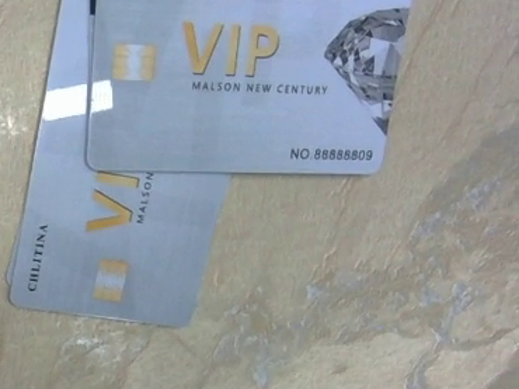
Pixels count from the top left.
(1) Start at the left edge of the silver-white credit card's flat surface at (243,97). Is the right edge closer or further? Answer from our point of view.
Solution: Further
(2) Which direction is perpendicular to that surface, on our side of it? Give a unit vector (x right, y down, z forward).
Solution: [0.57, 0.03, -0.82]
